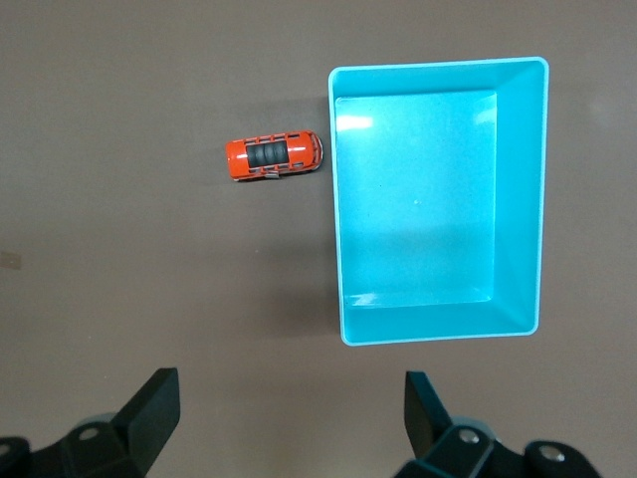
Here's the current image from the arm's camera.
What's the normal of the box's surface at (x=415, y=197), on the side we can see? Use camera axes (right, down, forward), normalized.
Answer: (-0.02, 0.16, -0.99)
